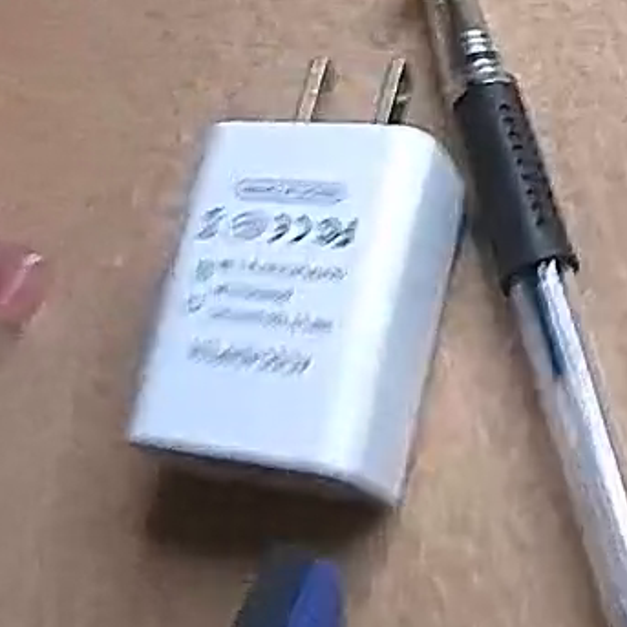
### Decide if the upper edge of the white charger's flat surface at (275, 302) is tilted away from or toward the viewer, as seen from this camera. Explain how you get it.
Normal (right, down, forward): x=-0.38, y=-0.35, z=-0.86
Result: Away

